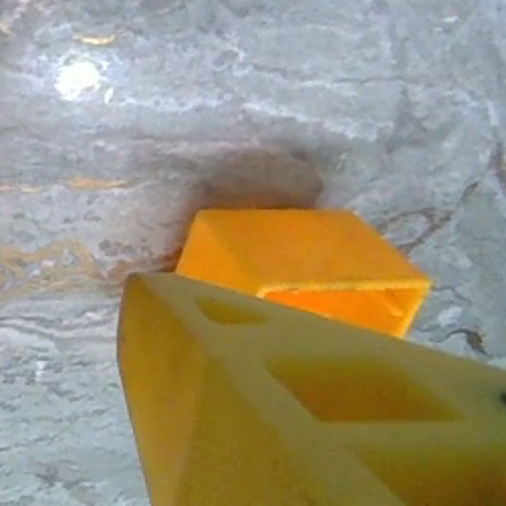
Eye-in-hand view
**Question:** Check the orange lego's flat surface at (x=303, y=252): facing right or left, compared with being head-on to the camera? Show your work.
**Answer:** Normal (right, down, forward): (0.31, -0.79, -0.52)
Result: Right.

